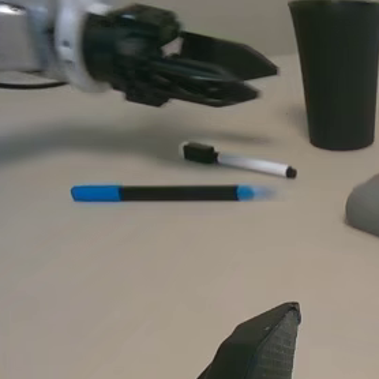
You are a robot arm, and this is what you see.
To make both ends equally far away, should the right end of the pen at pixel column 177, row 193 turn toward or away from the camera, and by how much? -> Turn it 17° away from the camera
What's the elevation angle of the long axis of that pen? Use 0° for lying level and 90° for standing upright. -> 0°
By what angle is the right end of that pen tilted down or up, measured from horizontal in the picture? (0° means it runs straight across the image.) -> 0°
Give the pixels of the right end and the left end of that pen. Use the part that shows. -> column 271, row 192 and column 71, row 193
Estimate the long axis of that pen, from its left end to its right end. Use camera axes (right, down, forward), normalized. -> (0.96, -0.04, -0.27)
